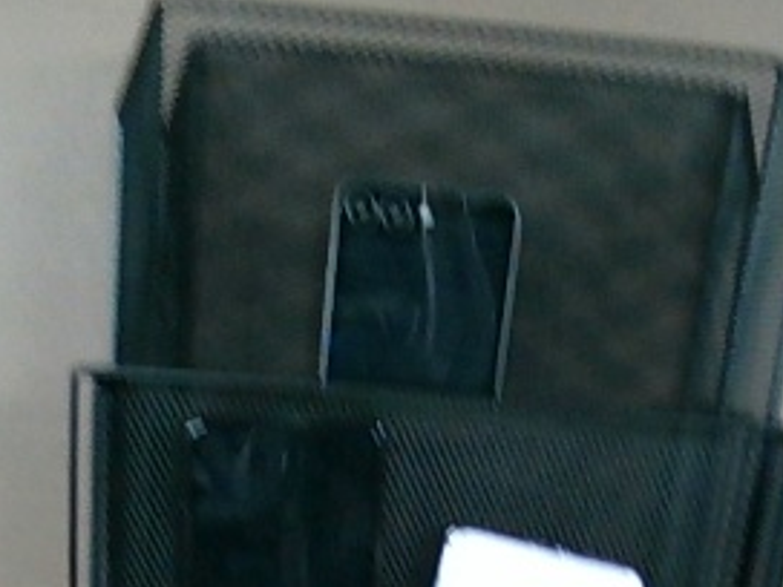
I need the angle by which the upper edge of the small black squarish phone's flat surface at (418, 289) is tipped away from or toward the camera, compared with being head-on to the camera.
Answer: 0 deg
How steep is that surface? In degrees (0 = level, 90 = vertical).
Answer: 1 deg
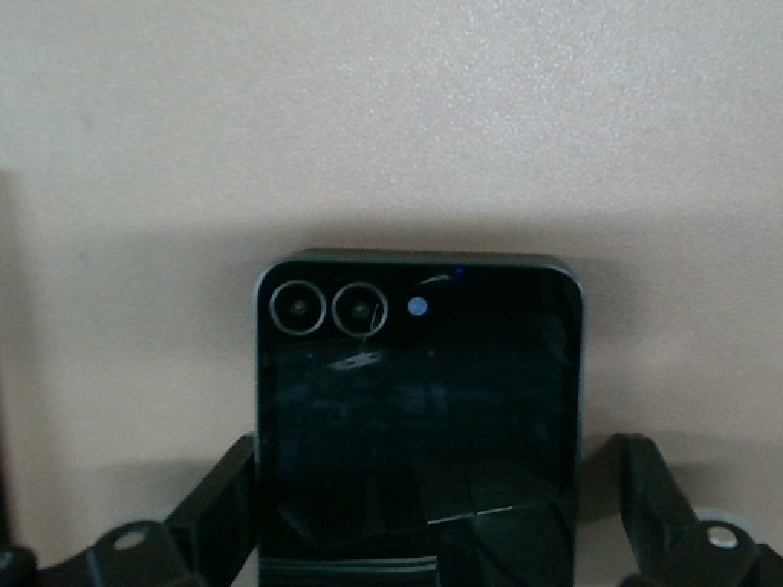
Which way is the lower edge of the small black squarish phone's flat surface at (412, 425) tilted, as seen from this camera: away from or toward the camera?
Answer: away
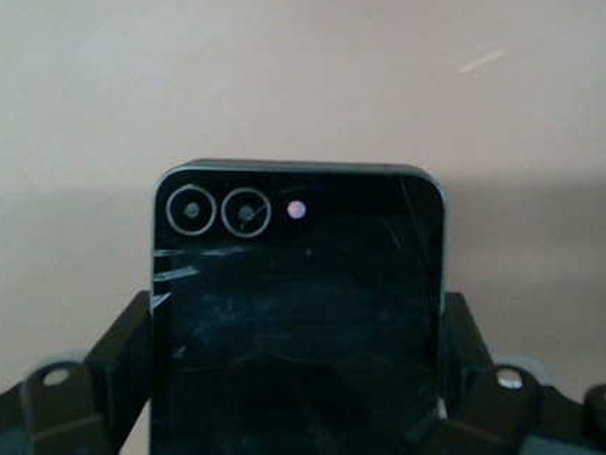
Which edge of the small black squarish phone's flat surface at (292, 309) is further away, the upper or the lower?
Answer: lower
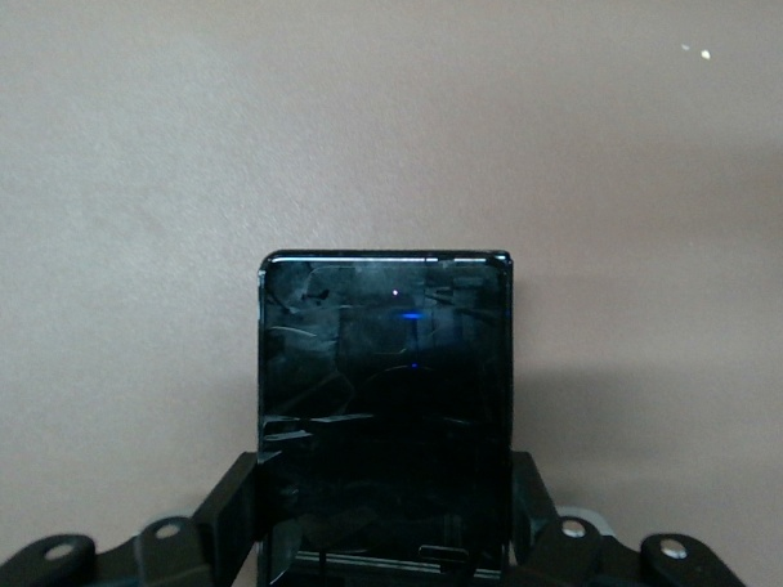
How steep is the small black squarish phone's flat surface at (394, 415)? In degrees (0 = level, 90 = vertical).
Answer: 8 deg
